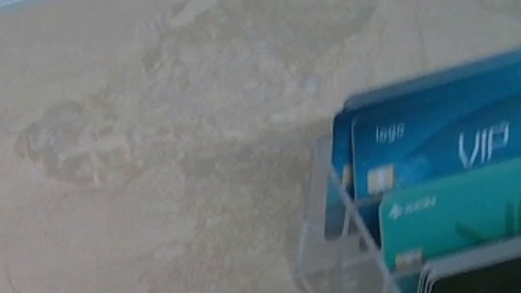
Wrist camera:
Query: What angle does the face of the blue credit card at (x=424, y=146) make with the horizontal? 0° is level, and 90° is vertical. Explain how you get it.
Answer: Normal (right, down, forward): [0.43, -0.02, -0.90]
Up: [0.15, -0.75, -0.65]
Result: 49°
